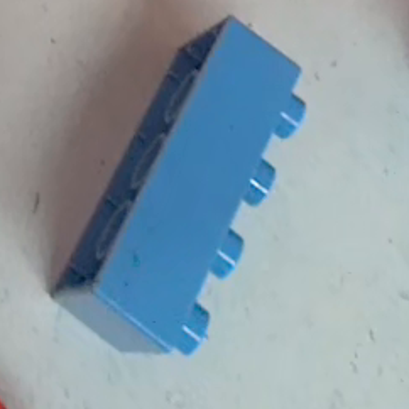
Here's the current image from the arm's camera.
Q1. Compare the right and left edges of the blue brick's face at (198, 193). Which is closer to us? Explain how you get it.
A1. Normal (right, down, forward): [0.37, -0.11, -0.92]
Result: The left edge.

